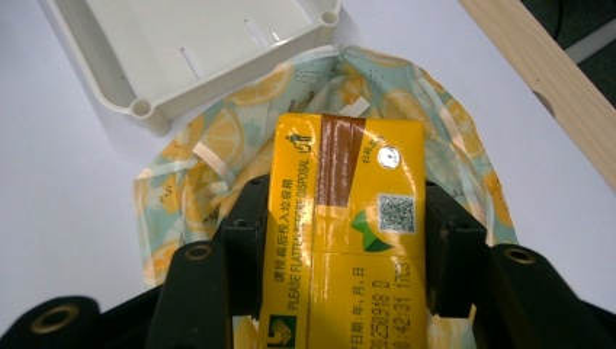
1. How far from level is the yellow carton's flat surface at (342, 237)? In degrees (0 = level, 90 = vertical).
5 degrees
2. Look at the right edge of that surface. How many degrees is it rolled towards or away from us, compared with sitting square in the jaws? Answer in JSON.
{"direction": "away", "degrees": 1}
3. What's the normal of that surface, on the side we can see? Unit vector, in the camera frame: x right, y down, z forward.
[0.02, -0.25, -0.97]
